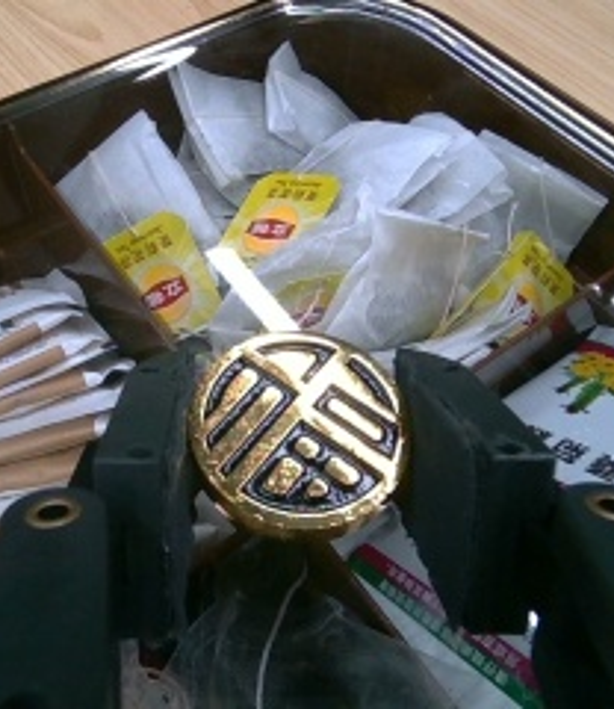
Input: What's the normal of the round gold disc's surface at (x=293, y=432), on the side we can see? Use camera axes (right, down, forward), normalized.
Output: (0.03, -0.56, -0.83)
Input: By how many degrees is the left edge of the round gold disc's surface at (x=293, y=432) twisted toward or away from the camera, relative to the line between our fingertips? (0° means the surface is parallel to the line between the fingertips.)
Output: Away by 4°
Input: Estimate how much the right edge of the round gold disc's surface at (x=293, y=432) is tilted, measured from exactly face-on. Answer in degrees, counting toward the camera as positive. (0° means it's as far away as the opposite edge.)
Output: -1
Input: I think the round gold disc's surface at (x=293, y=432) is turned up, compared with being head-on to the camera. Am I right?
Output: Yes
